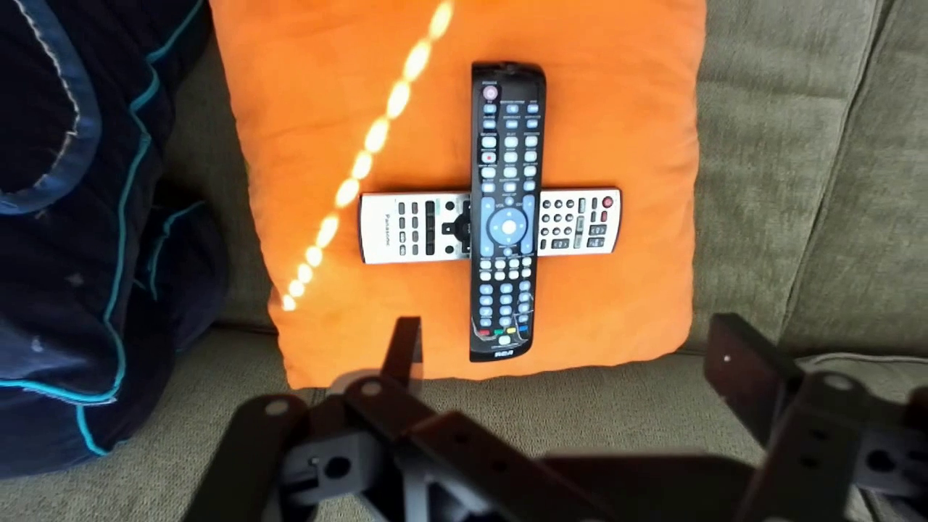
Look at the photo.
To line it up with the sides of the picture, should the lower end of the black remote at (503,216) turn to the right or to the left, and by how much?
turn it 1° right
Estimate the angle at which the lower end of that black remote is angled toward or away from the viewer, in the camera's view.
19° away
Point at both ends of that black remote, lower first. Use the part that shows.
(501,362) and (506,62)
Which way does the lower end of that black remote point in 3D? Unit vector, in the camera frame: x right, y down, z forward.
[0.01, 0.93, 0.37]
